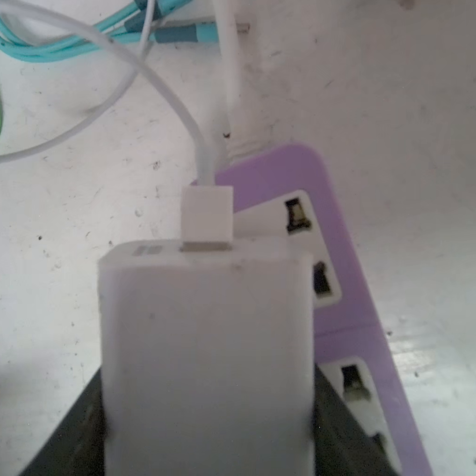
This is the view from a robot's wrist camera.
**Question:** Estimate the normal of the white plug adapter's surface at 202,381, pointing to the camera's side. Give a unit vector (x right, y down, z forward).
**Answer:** x=0.08, y=0.17, z=-0.98

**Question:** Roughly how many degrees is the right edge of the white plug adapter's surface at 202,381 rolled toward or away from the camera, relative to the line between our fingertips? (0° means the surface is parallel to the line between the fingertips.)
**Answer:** Toward the camera by 1°.

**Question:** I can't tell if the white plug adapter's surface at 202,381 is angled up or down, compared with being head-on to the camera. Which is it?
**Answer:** Down.

